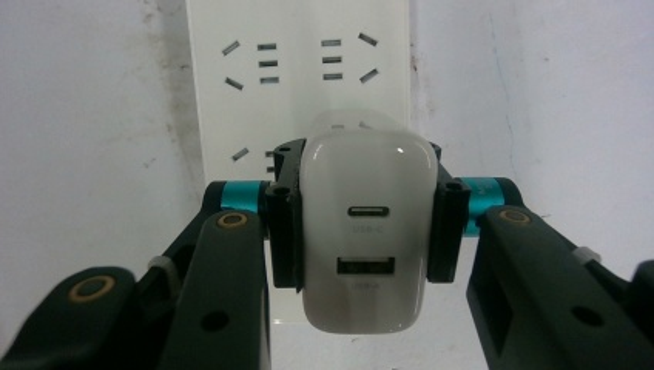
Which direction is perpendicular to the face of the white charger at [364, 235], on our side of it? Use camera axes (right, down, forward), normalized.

x=-0.03, y=0.27, z=-0.96

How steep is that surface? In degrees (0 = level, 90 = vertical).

6°

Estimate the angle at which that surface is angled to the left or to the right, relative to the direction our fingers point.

To the left by 2°

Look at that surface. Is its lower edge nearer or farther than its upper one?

Farther

